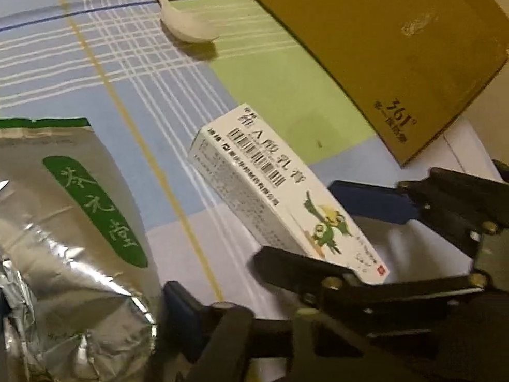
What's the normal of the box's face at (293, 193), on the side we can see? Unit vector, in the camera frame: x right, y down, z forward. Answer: x=0.40, y=-0.47, z=-0.79
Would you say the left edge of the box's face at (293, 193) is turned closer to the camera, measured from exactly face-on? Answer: yes
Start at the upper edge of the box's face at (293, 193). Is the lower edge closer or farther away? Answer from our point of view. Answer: closer
